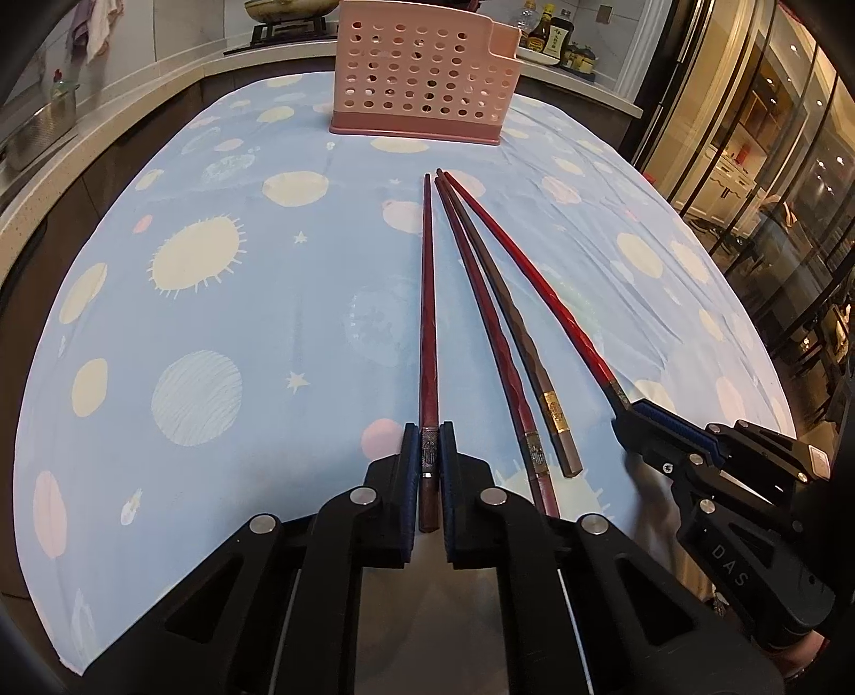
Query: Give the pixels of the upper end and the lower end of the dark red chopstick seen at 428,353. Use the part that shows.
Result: 426,174 and 430,532
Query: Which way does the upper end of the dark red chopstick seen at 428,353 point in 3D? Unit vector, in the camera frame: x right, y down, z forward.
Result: x=-0.01, y=-0.82, z=0.57
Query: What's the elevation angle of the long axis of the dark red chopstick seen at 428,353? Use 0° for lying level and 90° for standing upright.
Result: 2°
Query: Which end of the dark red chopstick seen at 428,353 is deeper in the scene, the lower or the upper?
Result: upper
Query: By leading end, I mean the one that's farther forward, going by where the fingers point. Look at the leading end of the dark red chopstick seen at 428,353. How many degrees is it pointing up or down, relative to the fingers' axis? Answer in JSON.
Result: {"direction": "up", "degrees": 40}
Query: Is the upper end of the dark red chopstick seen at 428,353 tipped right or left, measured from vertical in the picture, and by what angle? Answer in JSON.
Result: {"direction": "left", "degrees": 1}
